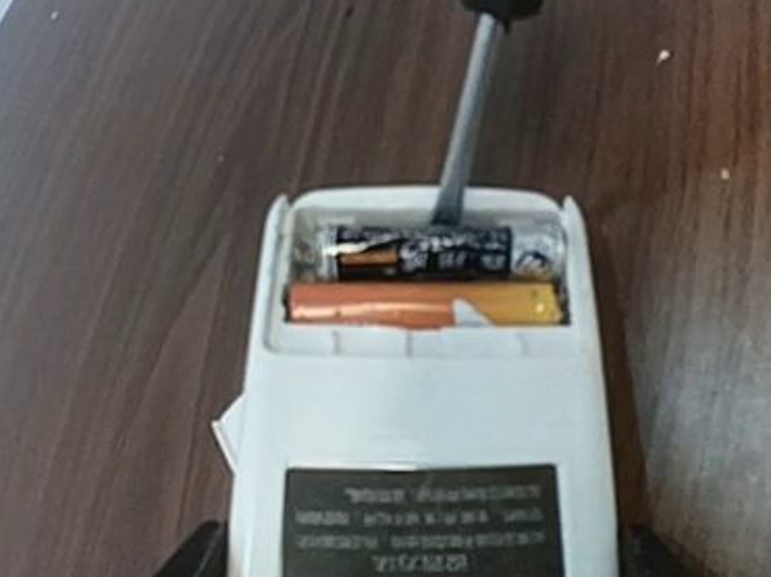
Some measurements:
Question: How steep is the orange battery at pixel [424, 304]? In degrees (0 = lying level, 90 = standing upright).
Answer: 32°

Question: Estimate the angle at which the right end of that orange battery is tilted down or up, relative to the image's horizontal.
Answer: 1° down

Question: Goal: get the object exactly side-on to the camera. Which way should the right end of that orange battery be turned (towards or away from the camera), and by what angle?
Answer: turn it 1° away from the camera

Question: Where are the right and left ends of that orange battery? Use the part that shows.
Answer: [562, 305] and [287, 301]

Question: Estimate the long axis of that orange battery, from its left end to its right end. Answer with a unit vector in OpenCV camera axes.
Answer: (1.00, 0.02, -0.07)

